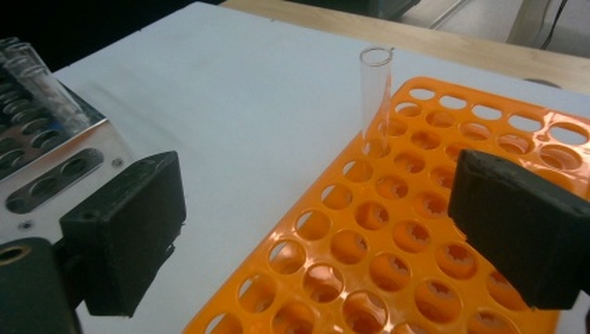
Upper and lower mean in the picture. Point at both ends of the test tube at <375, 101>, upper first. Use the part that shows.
<377, 46> and <374, 153>
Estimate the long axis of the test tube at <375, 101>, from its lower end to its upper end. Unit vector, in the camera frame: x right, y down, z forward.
(-0.18, -0.60, -0.78)
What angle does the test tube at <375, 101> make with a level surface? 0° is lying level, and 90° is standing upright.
85 degrees
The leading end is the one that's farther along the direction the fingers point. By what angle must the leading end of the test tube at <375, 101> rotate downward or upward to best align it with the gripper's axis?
turn it 55 degrees upward
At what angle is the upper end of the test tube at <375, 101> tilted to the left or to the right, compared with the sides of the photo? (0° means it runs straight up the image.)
2 degrees to the right
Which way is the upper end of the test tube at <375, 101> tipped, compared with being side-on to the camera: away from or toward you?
toward me
